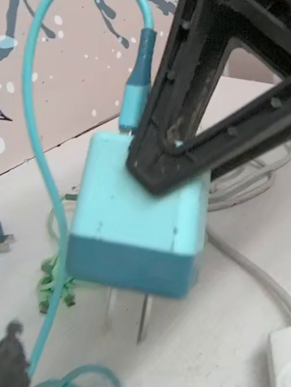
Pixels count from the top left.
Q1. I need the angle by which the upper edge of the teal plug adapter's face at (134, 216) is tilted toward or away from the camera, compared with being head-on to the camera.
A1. 3 degrees away from the camera.

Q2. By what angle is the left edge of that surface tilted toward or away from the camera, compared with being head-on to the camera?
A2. 14 degrees away from the camera.

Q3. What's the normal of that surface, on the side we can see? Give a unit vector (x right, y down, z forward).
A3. [-0.22, -0.10, -0.97]

